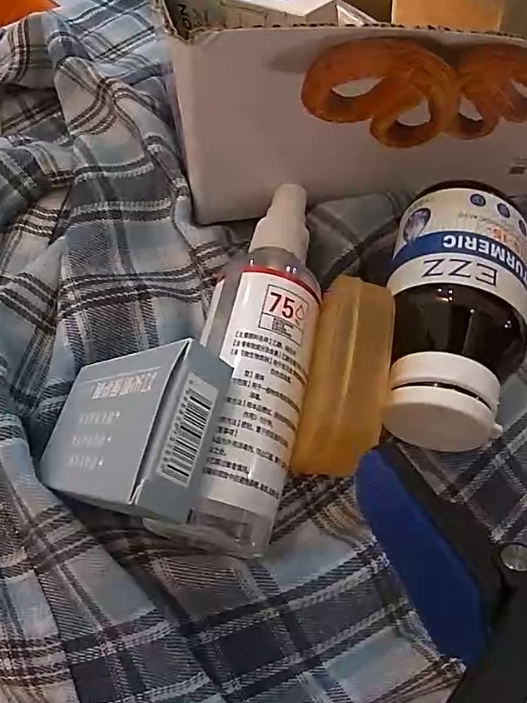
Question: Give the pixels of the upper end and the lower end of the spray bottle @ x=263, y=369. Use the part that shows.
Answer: x=286, y=183 and x=228, y=553

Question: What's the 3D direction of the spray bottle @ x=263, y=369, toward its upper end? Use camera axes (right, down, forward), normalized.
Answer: x=0.13, y=-0.86, z=0.49

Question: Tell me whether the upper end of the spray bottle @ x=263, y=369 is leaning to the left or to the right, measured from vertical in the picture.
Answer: Right

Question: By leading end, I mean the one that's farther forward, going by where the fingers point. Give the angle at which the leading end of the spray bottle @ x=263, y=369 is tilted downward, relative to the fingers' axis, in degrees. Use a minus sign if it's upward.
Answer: -42

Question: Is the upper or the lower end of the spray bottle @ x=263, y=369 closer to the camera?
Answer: Lower

